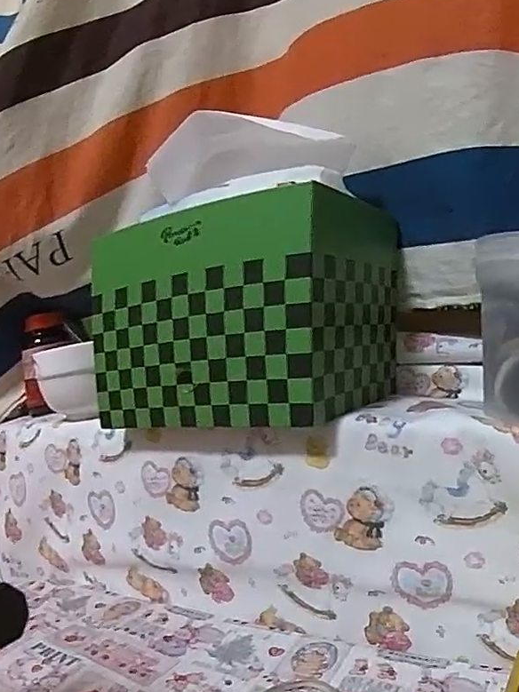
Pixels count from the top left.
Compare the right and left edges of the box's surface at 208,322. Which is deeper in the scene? the left edge
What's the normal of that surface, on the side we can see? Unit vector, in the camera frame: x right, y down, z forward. [-0.54, 0.07, -0.84]
